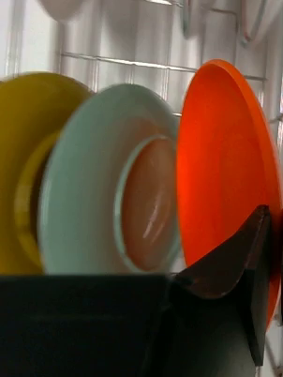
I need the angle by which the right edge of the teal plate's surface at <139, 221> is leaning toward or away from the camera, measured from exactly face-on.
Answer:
42 degrees away
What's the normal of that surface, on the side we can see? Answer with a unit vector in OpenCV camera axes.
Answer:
[0.67, 0.04, -0.74]
